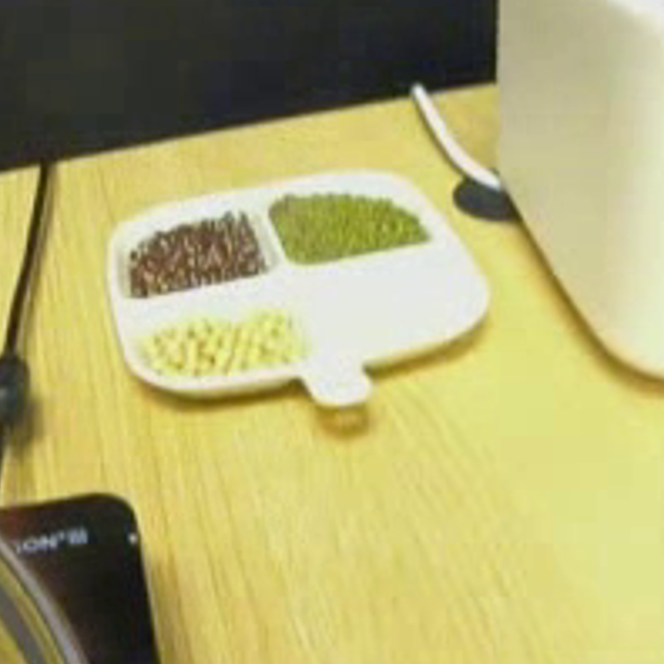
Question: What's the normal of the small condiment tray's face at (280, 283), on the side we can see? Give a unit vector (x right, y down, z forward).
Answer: x=-0.10, y=-0.77, z=-0.63

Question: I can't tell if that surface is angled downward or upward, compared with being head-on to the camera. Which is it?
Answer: up

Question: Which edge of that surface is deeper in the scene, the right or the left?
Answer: left

